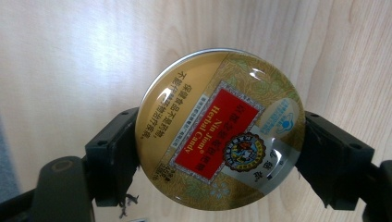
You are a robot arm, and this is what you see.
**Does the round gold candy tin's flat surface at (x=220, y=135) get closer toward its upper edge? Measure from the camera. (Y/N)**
Y

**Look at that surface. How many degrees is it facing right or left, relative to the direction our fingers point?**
Right by 2°

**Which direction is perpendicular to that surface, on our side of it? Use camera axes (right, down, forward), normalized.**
[0.05, 0.28, -0.96]

